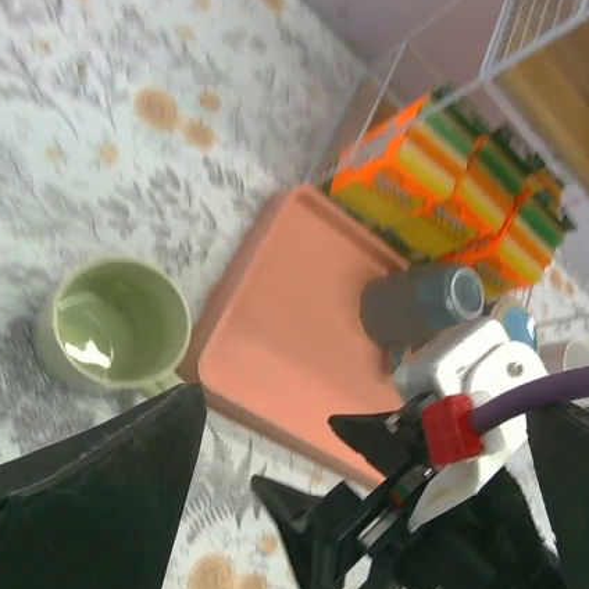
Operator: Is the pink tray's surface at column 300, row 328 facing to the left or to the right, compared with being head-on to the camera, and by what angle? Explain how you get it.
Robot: Normal (right, down, forward): (0.53, -0.19, -0.82)
Result: Right by 33°.
